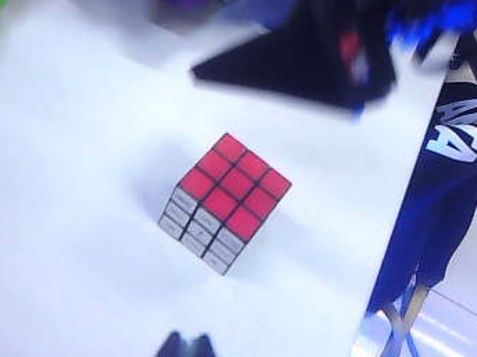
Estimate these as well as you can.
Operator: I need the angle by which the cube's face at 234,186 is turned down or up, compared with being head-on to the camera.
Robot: 26 deg up
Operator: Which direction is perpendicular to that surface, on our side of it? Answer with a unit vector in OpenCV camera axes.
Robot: (0.23, -0.43, -0.87)
